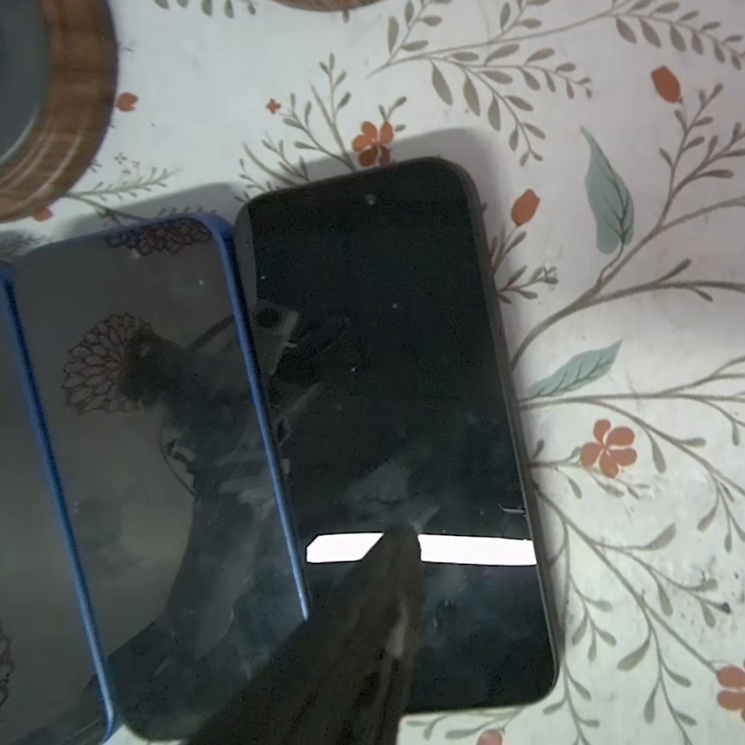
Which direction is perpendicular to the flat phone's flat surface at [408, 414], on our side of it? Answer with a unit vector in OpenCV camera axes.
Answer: [-0.47, 0.25, -0.85]
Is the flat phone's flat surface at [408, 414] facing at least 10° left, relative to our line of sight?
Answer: yes
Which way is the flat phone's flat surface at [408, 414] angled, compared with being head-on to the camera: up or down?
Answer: down
